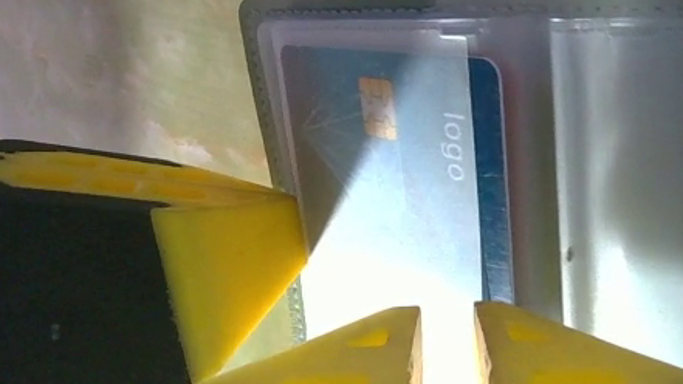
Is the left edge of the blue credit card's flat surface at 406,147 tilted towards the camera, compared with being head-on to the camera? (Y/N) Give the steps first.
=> Normal (right, down, forward): (-0.69, 0.33, -0.64)
Result: N
